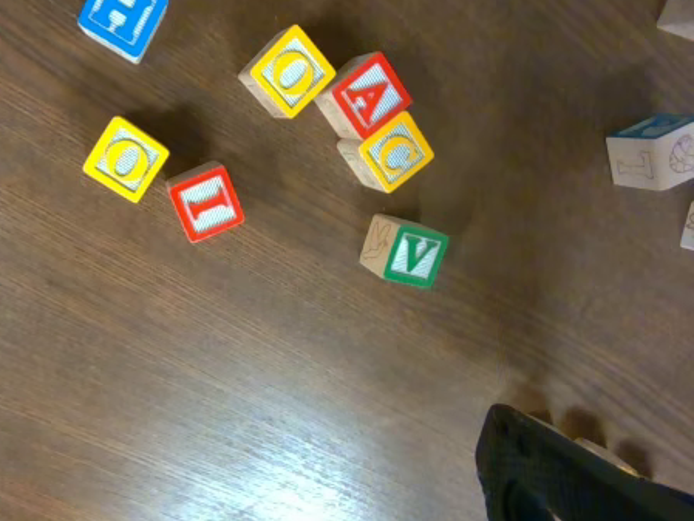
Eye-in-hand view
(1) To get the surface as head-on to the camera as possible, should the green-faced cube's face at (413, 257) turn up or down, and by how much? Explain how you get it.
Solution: Normal (right, down, forward): [0.35, 0.28, -0.90]
Result: turn it 18 degrees up
